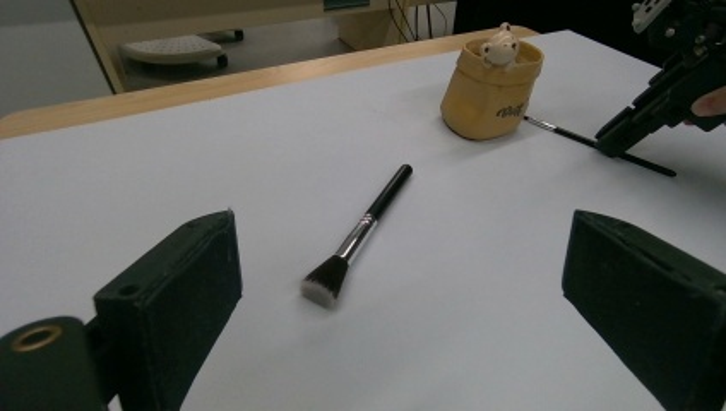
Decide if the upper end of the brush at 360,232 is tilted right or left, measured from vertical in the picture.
right
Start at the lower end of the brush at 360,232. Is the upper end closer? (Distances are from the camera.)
nope
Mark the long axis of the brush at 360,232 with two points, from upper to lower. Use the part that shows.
408,165 and 311,301
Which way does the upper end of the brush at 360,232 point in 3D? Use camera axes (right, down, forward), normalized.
[0.44, -0.57, 0.69]
